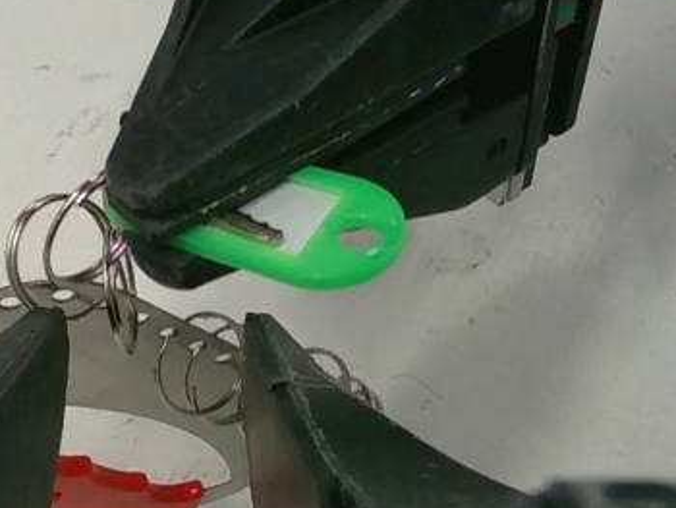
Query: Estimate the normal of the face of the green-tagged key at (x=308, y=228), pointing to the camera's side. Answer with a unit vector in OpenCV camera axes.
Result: [-0.06, -0.65, -0.75]
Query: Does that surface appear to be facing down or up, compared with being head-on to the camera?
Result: Up
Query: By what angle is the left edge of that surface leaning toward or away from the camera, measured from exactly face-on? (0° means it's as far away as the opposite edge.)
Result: 7 deg away from the camera
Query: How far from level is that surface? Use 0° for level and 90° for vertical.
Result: 4 deg
